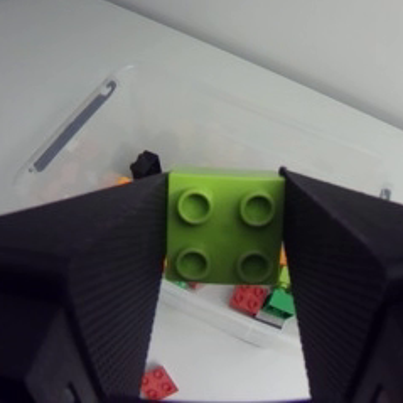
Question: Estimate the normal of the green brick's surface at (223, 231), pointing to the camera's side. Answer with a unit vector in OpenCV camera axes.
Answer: x=-0.08, y=0.28, z=-0.96

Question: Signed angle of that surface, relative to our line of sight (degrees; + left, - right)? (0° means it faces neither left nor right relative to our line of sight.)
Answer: 1

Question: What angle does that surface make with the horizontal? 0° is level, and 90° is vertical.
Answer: 46 degrees

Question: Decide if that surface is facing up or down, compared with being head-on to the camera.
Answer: down

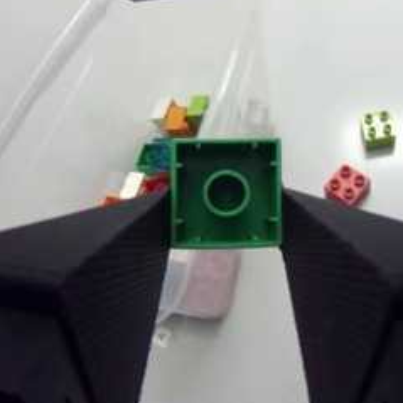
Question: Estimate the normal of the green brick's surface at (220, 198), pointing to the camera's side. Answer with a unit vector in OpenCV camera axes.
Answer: x=-0.03, y=0.00, z=-1.00

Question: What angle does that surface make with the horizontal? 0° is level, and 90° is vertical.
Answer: 32 degrees

